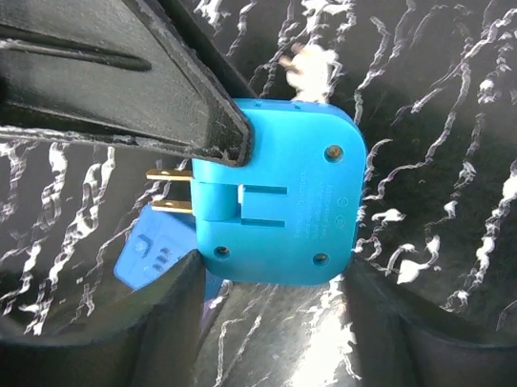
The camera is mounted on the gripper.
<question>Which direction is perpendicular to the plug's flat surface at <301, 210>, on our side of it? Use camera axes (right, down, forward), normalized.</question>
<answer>(-0.11, 0.42, -0.90)</answer>
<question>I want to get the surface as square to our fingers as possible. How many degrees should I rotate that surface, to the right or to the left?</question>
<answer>Turn it right by 4 deg</answer>
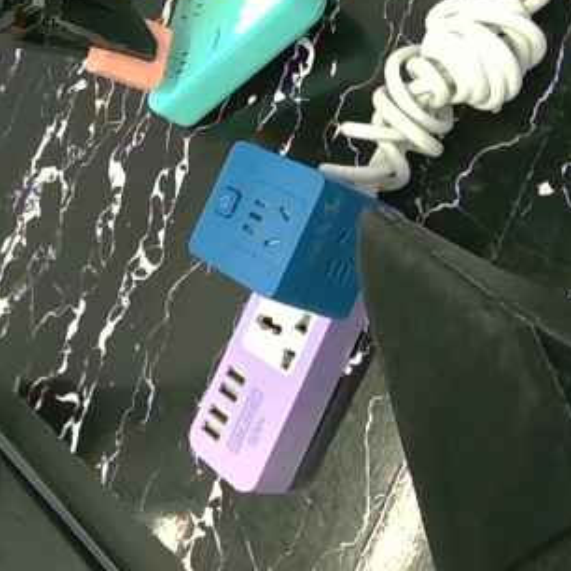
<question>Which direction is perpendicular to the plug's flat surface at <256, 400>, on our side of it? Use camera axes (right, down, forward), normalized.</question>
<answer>(-0.53, -0.16, -0.83)</answer>
